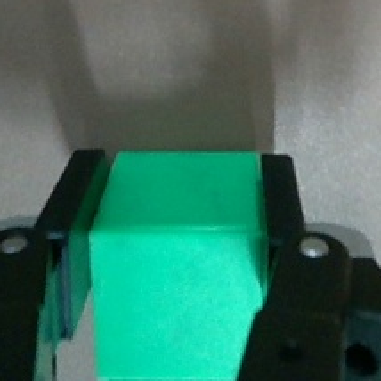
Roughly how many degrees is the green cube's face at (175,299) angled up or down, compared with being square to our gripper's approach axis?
2 deg down.
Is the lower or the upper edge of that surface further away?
Lower.
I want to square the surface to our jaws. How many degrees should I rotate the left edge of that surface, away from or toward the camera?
Turn it 1 deg away from the camera.
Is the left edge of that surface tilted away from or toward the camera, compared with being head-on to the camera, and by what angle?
3 deg away.
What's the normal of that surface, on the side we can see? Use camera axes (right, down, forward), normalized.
(-0.02, 0.44, -0.90)
